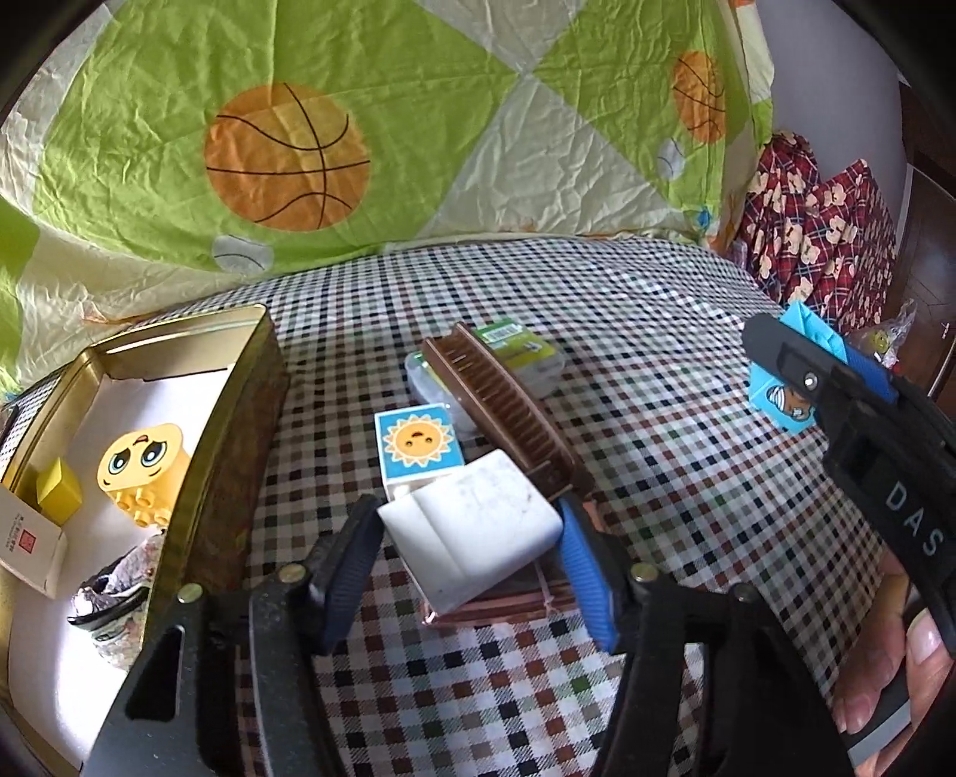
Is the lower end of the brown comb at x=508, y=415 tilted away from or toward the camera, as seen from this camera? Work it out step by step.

Ends: lower x=581, y=501; upper x=433, y=331
Axis, upper to lower (right, down, forward): [0.63, 0.72, -0.28]
Result: toward

